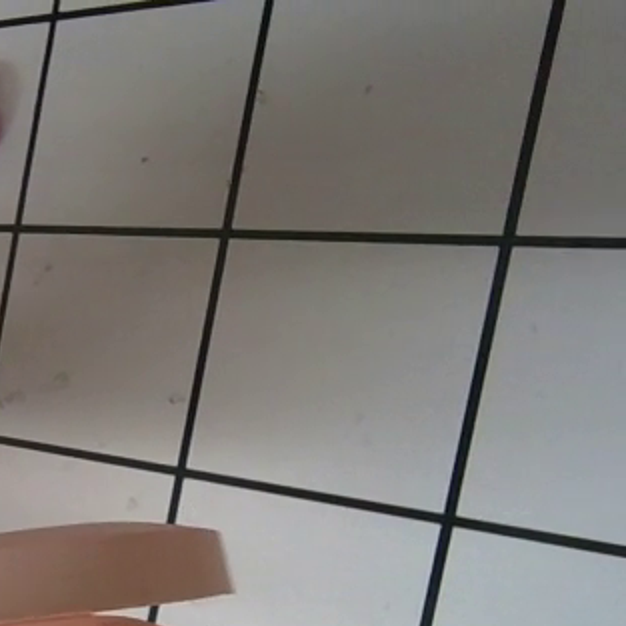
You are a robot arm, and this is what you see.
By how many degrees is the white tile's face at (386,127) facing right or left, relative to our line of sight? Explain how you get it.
Normal (right, down, forward): x=-0.15, y=-0.23, z=-0.96
Result: Left by 6 deg.

